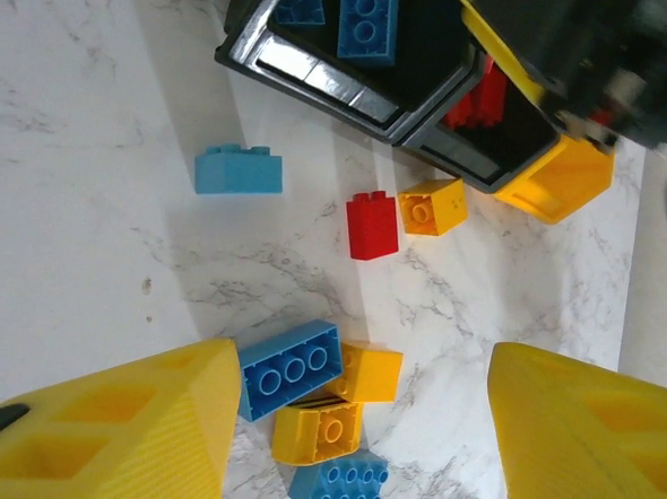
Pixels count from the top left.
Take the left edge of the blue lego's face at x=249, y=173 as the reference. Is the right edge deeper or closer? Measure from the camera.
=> deeper
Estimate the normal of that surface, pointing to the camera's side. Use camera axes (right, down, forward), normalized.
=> x=0.64, y=0.05, z=-0.76
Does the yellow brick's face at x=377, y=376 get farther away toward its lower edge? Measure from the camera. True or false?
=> true
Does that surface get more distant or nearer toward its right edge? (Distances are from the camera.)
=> more distant
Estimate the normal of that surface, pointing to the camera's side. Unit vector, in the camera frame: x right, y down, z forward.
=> x=0.63, y=0.08, z=-0.77
